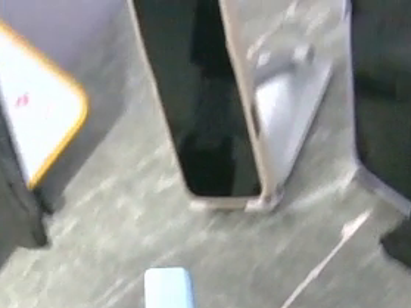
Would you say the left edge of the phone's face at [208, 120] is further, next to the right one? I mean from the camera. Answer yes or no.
Yes.
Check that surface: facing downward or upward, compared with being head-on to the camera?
Down.
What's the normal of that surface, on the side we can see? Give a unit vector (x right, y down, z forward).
x=-0.61, y=0.34, z=-0.71
